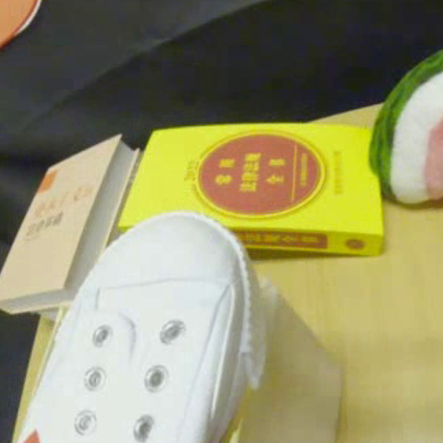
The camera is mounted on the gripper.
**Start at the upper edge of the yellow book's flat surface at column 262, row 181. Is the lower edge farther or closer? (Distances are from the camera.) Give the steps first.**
Normal (right, down, forward): (-0.17, -0.58, -0.79)
Result: closer

